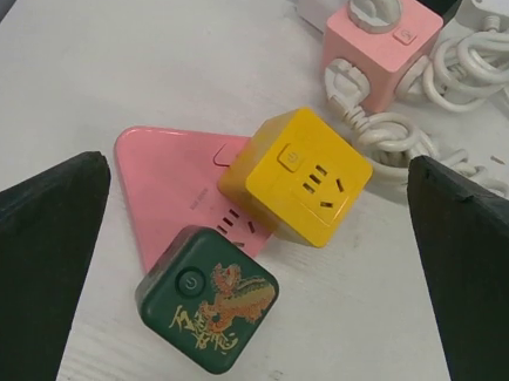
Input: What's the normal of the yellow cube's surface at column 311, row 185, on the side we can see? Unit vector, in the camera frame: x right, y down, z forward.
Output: (0.31, -0.01, -0.95)
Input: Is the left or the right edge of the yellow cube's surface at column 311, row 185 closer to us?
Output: The left edge
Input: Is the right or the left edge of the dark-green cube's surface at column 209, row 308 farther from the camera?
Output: The right edge
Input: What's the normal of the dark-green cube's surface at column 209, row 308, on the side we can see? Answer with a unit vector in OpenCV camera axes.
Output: (0.27, -0.02, -0.96)
